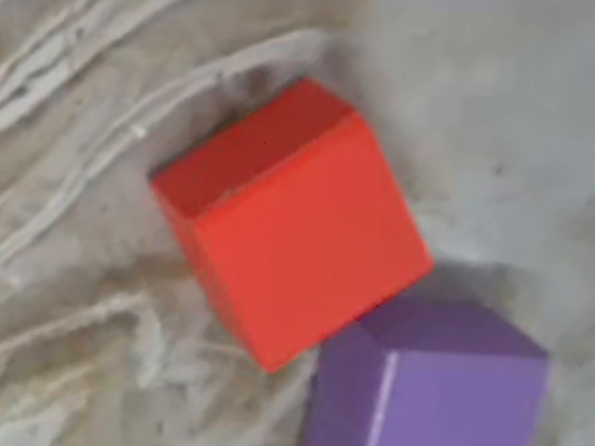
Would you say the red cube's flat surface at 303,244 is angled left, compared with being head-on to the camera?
No
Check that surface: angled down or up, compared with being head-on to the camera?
Down
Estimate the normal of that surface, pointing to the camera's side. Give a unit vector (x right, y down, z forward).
[0.51, 0.42, -0.75]
